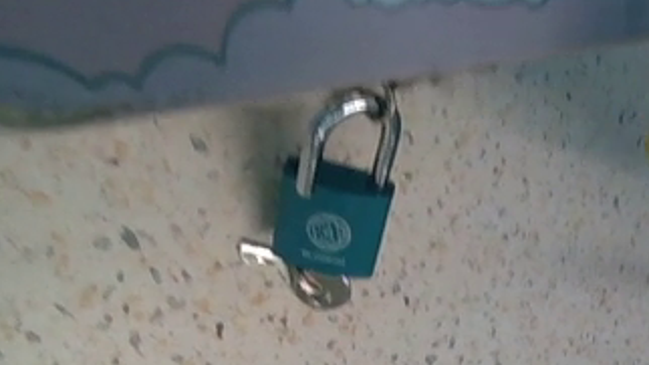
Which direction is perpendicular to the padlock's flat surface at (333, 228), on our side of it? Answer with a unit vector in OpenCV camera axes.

x=0.02, y=0.46, z=-0.89

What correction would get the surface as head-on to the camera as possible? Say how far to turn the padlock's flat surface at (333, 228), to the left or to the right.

turn it 2 deg left

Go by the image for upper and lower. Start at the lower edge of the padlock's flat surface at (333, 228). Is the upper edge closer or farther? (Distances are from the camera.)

closer

